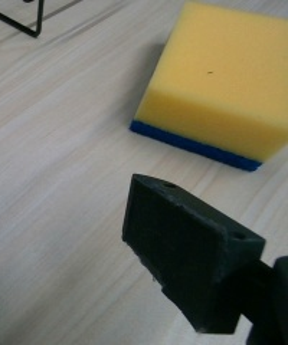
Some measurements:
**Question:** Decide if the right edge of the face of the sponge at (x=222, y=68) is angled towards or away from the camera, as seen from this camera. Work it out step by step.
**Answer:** Normal (right, down, forward): x=0.35, y=-0.58, z=-0.73
Result: away

